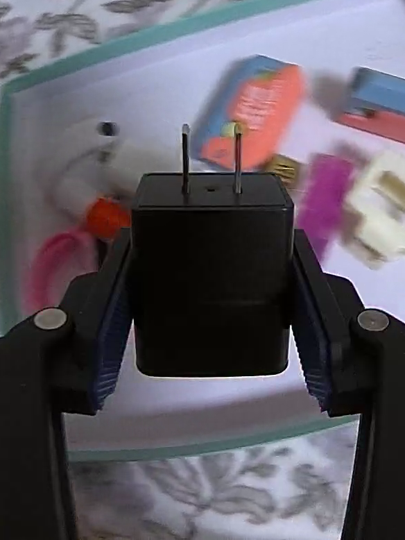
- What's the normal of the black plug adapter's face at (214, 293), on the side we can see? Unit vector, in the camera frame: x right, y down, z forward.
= [-0.05, 0.45, -0.89]
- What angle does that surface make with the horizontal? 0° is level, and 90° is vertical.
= 34 degrees
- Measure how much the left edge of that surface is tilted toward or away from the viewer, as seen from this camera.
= 2 degrees away
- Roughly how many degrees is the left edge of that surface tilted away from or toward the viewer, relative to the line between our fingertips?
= 3 degrees away
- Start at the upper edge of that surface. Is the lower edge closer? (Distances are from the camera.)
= no
